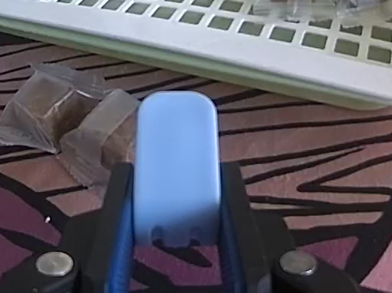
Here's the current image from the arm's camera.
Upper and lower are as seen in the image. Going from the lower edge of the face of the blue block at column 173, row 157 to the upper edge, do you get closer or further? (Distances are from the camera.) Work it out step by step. Normal (right, down, forward): (0.03, -0.34, -0.94)
Result: Further.
